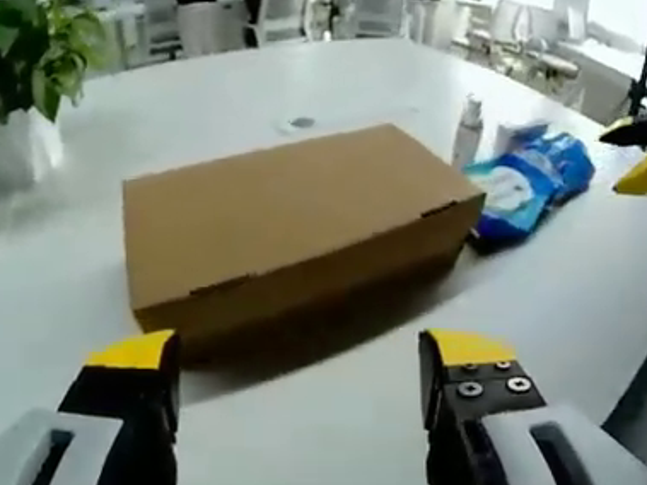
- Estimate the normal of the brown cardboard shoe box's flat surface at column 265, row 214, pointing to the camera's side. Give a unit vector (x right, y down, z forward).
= x=0.03, y=-0.71, z=-0.70
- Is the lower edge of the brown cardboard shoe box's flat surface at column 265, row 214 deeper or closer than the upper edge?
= Closer.
